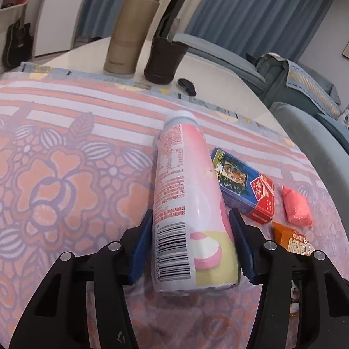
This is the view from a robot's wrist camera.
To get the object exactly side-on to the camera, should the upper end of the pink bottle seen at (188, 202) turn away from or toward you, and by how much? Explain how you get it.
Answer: Ends: upper (179, 111); lower (200, 292)
Axis, lower to upper (right, down, forward): x=-0.04, y=-0.75, z=0.66
Result: turn it toward me by 44°
